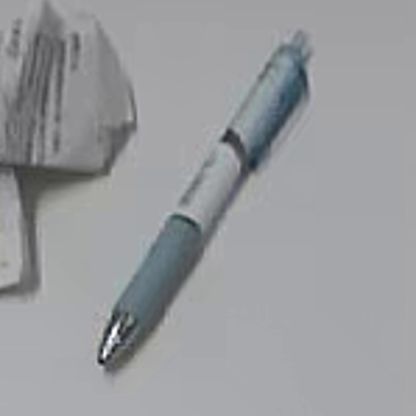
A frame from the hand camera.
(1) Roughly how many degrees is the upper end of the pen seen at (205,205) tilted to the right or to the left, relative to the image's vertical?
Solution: Right by 33 degrees.
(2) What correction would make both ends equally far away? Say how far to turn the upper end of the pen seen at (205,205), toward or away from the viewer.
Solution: Turn it toward the viewer by 37 degrees.
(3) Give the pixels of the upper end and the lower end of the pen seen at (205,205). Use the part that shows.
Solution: (312,39) and (103,366)
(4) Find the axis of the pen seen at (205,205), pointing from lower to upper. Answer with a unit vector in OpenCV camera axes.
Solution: x=0.44, y=-0.68, z=0.60
